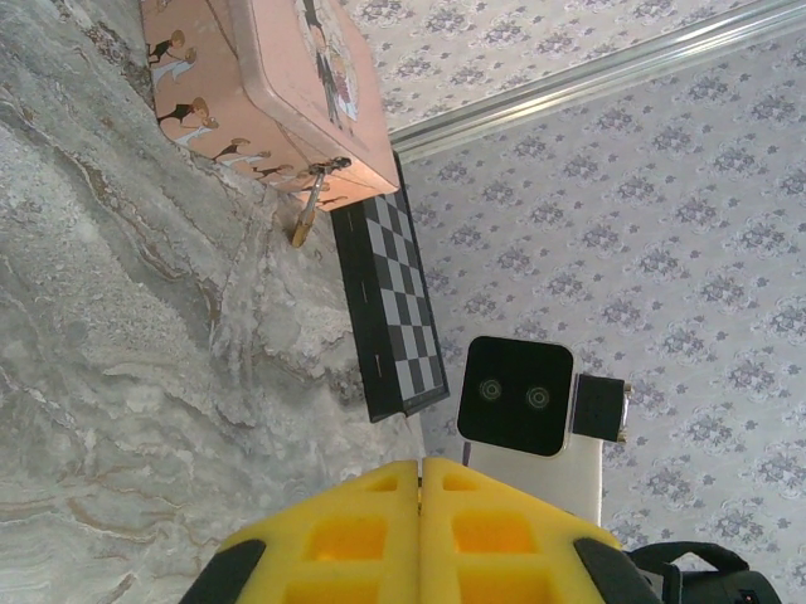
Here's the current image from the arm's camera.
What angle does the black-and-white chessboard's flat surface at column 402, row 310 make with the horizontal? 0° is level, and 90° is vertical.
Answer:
1°
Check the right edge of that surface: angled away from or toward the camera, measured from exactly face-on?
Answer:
away
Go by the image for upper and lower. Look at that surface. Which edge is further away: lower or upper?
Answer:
upper
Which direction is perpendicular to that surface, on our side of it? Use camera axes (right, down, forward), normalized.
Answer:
x=0.92, y=-0.23, z=-0.32
